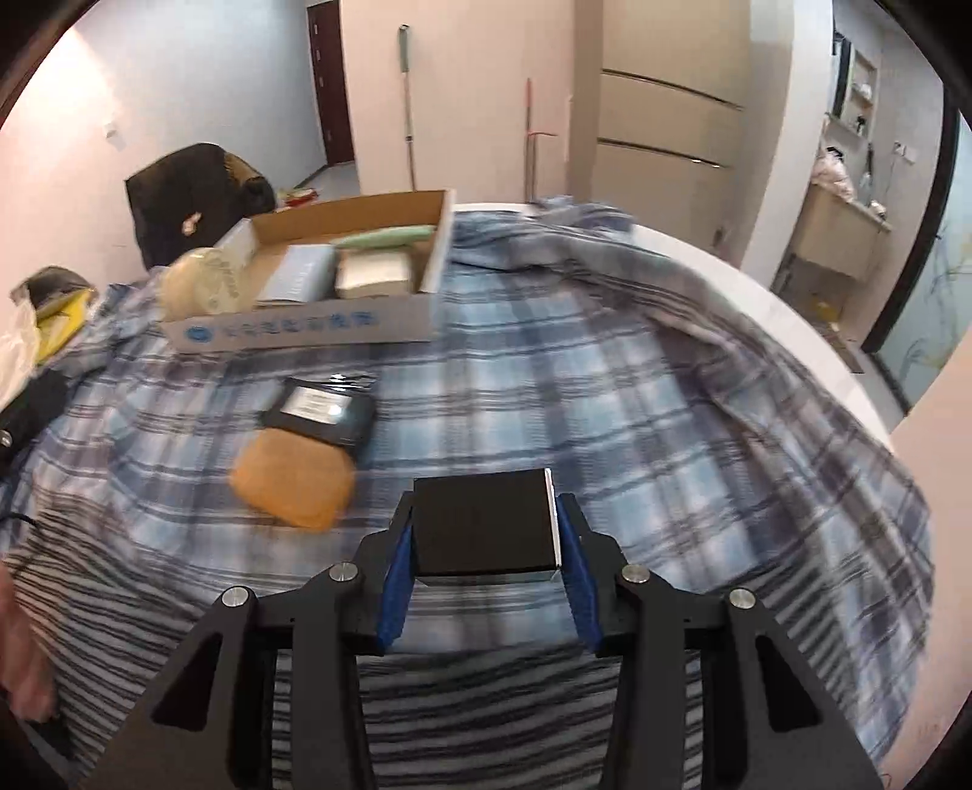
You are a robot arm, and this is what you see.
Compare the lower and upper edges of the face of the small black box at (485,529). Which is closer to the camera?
Lower

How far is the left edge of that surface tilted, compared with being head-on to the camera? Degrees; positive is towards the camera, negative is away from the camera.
-3

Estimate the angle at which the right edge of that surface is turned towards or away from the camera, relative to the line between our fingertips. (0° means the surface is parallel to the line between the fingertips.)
3 deg towards

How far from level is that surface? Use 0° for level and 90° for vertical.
9 deg

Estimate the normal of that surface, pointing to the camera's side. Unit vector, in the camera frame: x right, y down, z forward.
[-0.05, -0.55, -0.83]

